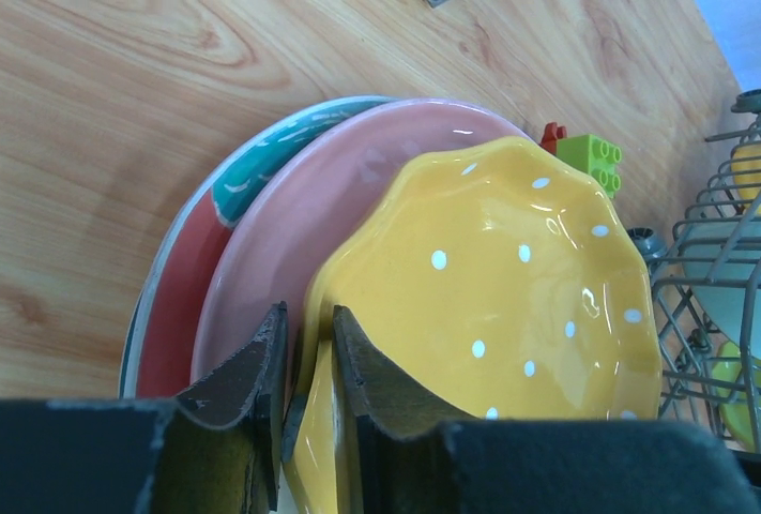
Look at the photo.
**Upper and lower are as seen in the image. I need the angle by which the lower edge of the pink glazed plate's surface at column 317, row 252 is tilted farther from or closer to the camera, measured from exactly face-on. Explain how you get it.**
Normal (right, down, forward): (0.64, 0.04, -0.77)
Result: 2 degrees farther from the camera.

